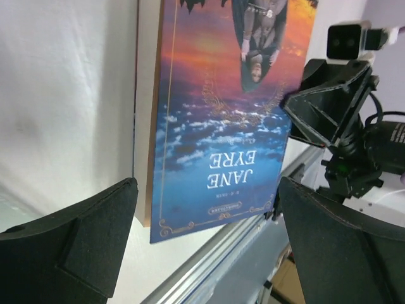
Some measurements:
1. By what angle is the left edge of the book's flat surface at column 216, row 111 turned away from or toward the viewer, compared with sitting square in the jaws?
Toward the viewer by 33°
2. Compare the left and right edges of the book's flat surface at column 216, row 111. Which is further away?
The right edge
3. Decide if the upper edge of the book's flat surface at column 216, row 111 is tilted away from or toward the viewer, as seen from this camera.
Toward the viewer
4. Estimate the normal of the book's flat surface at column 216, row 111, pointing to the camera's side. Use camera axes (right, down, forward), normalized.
(0.52, 0.33, -0.79)
